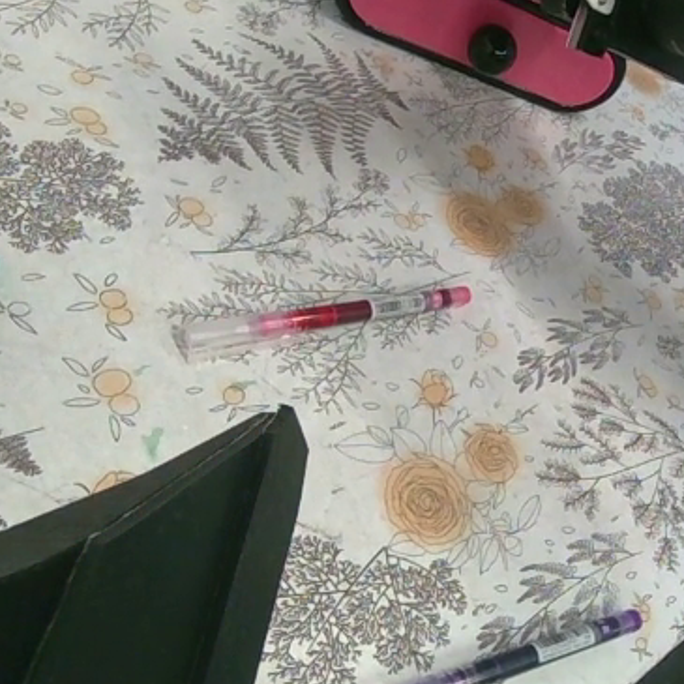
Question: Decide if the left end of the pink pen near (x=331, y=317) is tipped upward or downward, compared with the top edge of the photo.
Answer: Downward

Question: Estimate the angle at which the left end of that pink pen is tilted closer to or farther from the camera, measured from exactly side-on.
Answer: 29 degrees closer to the camera

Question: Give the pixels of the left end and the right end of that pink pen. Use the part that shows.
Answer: (x=178, y=342) and (x=471, y=294)

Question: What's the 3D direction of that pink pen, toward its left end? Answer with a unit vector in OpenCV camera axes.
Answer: [-0.86, 0.16, -0.48]

